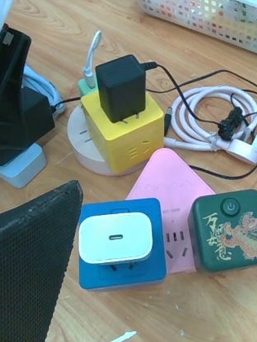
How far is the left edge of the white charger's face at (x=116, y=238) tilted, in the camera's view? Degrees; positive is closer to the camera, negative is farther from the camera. -7
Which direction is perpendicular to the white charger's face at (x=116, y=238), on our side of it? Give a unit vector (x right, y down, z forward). (-0.08, -0.28, -0.96)
